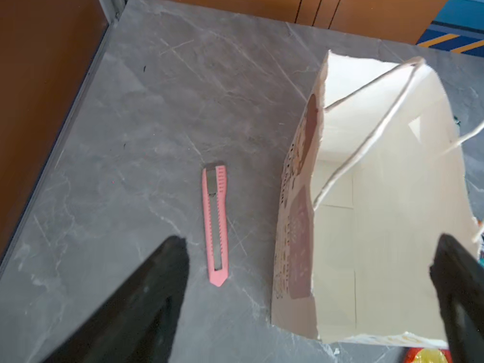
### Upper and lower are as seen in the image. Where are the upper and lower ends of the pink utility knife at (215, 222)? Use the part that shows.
(212, 165) and (219, 286)

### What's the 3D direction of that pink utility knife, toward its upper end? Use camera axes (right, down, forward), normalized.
(-0.13, -0.97, 0.21)

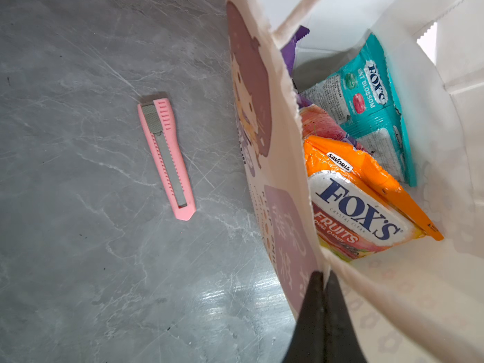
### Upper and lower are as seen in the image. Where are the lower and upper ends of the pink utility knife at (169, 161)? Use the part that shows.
(187, 220) and (151, 99)

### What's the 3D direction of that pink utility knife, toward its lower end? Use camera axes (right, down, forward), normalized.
(0.28, 0.95, 0.13)

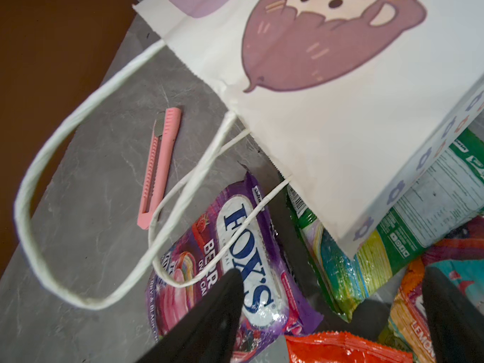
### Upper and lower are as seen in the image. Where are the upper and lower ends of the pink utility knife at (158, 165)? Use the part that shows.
(170, 106) and (145, 229)

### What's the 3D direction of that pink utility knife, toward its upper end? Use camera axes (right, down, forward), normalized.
(0.06, -0.97, 0.22)

